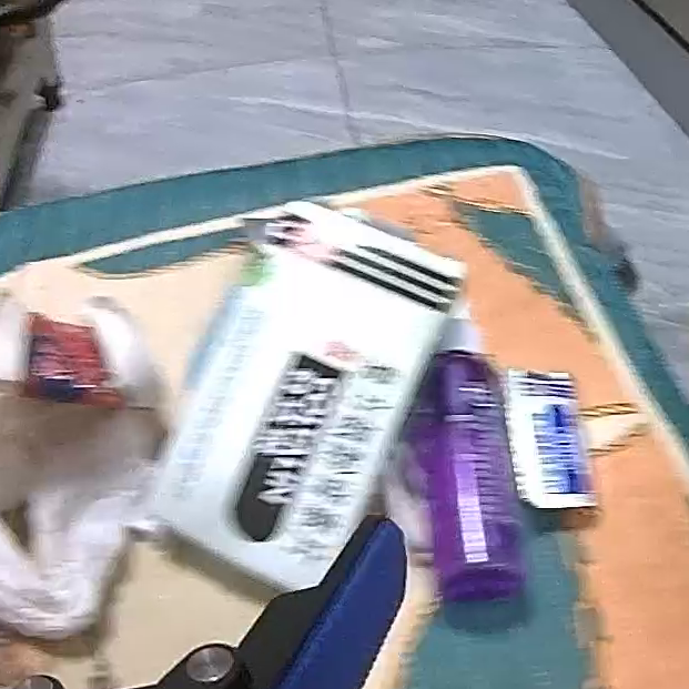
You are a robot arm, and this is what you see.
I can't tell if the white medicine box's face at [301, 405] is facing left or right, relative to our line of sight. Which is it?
left
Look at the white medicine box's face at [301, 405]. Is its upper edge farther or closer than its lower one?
farther
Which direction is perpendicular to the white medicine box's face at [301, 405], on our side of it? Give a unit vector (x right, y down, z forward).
x=-0.10, y=-0.35, z=-0.93
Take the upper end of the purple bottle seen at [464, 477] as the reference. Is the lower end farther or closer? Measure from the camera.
closer
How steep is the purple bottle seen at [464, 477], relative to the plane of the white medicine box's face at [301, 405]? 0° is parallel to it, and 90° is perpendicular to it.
17°
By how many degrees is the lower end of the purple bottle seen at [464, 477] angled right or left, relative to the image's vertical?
7° right
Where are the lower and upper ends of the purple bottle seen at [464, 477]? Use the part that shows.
[483, 603] and [450, 349]
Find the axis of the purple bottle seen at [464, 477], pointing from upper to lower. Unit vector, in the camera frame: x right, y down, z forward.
x=-0.02, y=0.79, z=-0.61
